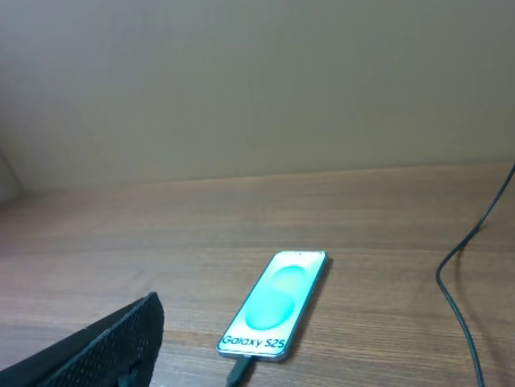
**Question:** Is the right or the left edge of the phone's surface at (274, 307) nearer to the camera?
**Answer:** the right edge

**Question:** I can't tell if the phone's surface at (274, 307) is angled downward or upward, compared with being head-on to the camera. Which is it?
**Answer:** up

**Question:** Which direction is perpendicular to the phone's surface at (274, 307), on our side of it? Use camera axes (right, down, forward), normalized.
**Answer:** [-0.29, -0.88, -0.38]

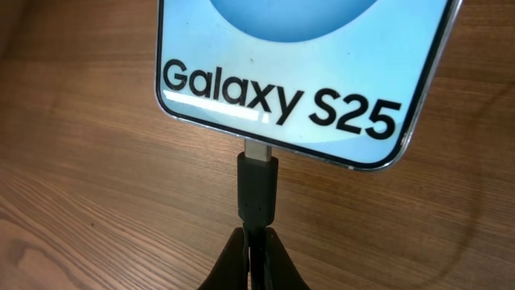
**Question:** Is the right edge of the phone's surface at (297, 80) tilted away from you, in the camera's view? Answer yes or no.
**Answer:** no

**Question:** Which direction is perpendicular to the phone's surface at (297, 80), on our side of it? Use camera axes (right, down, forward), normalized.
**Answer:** [-0.30, 0.19, -0.93]

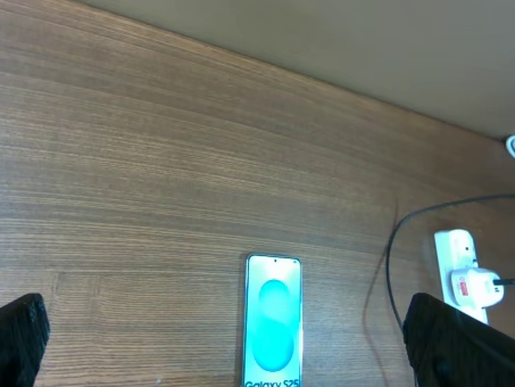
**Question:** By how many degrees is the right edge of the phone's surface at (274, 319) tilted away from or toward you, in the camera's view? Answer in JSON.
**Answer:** {"direction": "away", "degrees": 29}

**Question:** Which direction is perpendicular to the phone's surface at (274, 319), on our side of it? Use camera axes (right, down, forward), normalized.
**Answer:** [0.45, -0.21, -0.87]

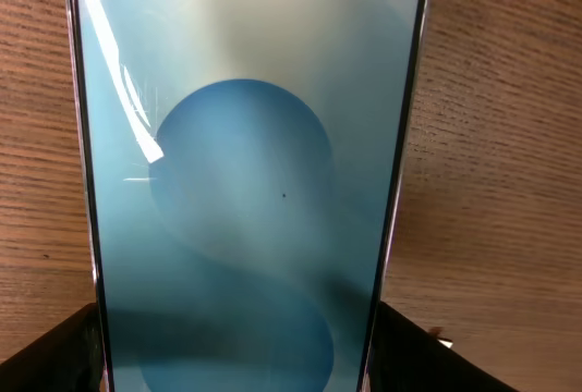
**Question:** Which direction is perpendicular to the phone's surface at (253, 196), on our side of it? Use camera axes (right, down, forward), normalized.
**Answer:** [0.20, 0.28, -0.94]

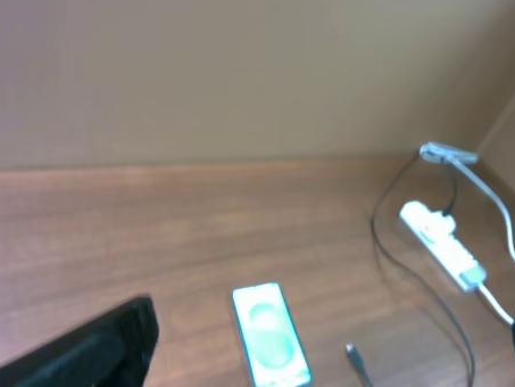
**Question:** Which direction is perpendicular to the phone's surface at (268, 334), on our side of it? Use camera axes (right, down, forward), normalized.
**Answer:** [0.19, -0.71, -0.68]

